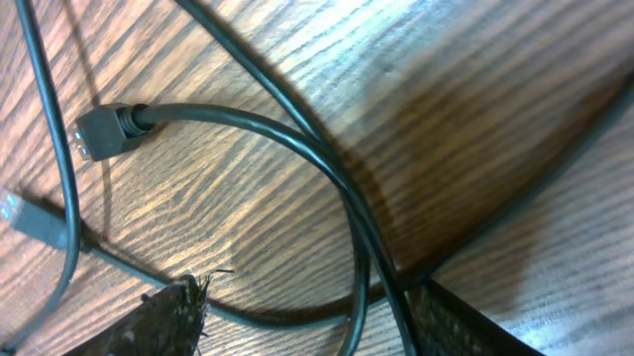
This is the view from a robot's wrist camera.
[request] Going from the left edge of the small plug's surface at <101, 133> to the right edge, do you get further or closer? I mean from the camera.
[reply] Closer
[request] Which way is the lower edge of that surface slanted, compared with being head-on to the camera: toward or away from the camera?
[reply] Away
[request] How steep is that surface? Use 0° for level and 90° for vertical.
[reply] 4°
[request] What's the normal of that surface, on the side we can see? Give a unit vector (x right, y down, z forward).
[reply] x=-0.34, y=0.32, z=-0.88
